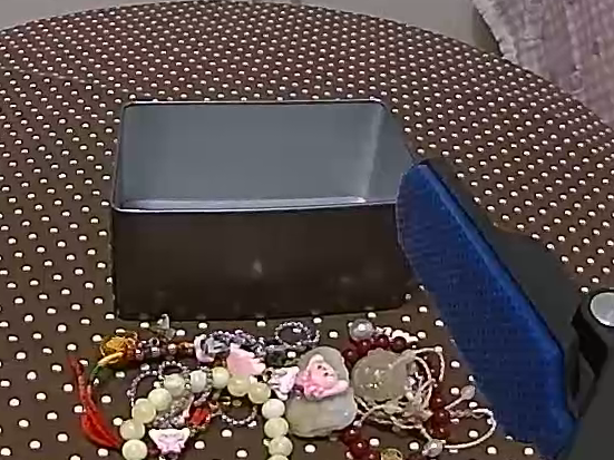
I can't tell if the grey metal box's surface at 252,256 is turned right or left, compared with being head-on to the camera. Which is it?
Right

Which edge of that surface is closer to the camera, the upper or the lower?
Upper

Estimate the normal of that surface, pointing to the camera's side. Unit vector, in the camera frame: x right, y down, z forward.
(0.19, 0.64, -0.74)

